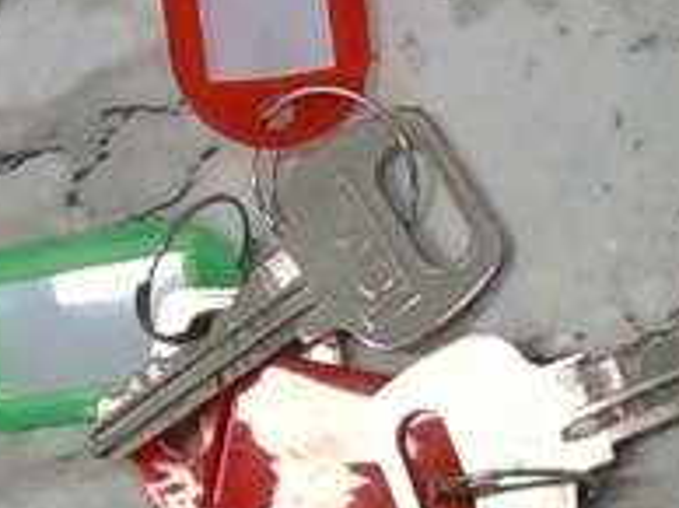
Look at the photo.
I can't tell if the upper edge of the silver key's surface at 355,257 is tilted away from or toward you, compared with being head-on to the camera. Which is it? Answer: Away.
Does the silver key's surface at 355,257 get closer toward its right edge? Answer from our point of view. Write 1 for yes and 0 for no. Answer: 1
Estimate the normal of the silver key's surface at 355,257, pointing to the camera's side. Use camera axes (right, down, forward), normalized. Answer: (-0.32, -0.27, -0.91)
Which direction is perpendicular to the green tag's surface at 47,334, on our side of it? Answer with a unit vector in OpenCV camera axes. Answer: (-0.49, -0.14, -0.86)
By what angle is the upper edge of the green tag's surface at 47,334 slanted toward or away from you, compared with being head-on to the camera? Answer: Away by 6°.
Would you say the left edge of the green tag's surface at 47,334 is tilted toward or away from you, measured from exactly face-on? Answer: Away.
